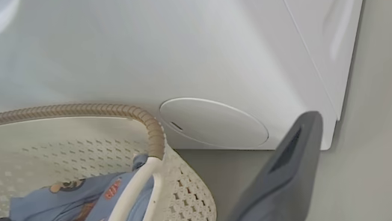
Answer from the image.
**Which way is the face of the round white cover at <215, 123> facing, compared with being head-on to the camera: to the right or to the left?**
Left

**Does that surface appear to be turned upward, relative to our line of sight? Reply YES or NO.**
NO

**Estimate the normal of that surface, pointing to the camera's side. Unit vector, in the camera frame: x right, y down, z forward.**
x=-0.34, y=0.84, z=-0.42

